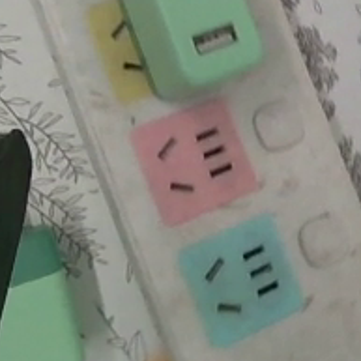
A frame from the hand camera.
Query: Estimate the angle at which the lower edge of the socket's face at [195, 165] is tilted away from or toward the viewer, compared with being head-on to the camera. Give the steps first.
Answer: Normal (right, down, forward): x=0.18, y=0.01, z=-0.98
Result: 0 degrees
